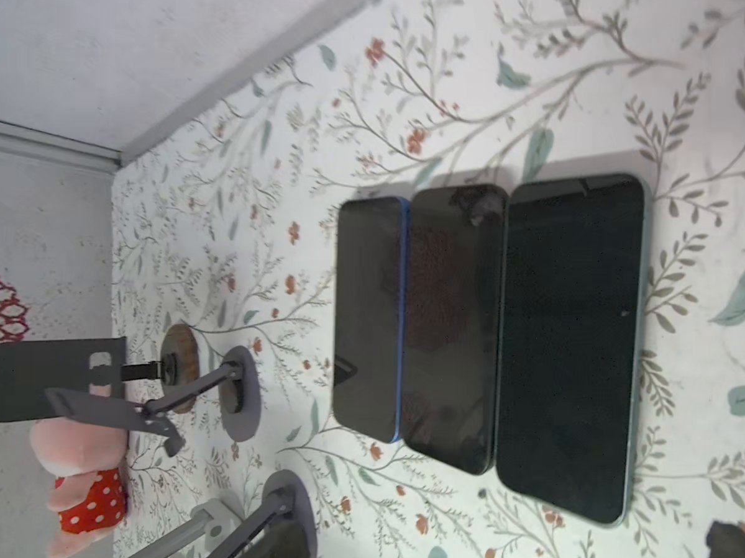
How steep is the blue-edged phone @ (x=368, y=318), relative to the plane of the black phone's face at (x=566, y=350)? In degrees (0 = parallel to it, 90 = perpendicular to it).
0°.

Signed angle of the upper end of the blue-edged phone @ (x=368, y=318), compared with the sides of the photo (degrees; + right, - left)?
0

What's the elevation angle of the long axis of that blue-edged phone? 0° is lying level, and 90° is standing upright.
2°.

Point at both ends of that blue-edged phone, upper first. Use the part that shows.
(x=369, y=194) and (x=368, y=443)

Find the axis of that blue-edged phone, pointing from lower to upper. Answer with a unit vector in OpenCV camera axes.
[0.02, -1.00, 0.01]

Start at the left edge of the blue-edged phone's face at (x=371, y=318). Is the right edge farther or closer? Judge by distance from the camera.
Closer.

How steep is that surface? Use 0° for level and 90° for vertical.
2°.

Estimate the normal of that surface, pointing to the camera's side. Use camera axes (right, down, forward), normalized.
[-0.79, -0.02, -0.62]

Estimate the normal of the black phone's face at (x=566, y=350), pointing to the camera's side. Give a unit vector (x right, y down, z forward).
[-0.80, -0.03, -0.60]

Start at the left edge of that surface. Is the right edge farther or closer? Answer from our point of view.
Closer.

